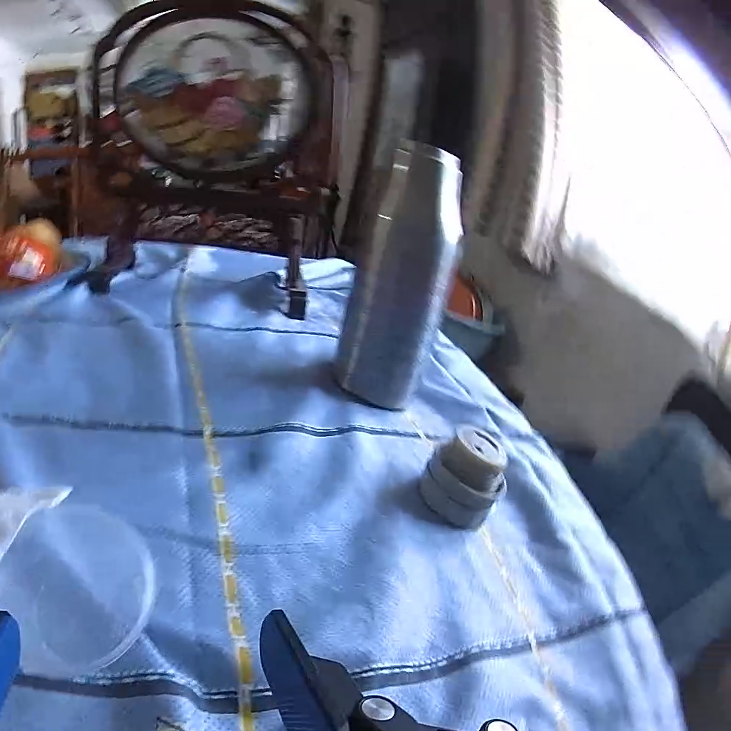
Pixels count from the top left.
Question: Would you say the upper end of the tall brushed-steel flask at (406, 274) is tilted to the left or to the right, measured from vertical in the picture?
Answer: to the right

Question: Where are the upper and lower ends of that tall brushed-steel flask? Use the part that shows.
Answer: (432, 146) and (367, 402)

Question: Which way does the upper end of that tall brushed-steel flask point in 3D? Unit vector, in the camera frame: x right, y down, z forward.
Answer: (0.32, -0.91, -0.28)

